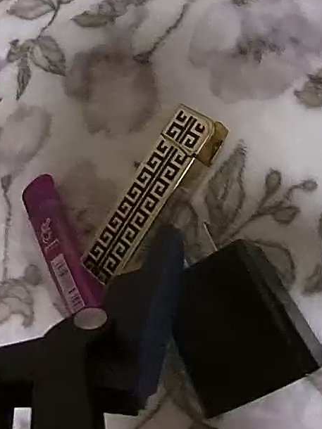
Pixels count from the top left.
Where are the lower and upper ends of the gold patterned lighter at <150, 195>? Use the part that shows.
<94, 279> and <206, 112>

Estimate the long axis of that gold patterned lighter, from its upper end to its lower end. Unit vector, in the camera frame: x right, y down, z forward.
[-0.56, 0.83, 0.10]

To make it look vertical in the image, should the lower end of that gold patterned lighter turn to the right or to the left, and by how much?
Turn it 34 degrees to the right

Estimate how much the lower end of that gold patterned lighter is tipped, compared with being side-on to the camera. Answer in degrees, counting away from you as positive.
5

